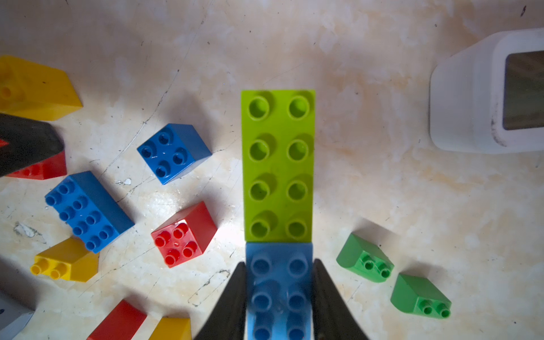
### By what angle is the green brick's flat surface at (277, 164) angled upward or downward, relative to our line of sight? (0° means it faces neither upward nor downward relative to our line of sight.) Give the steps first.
Normal (right, down, forward): [-0.04, 0.13, -0.99]
Result: 6 degrees down

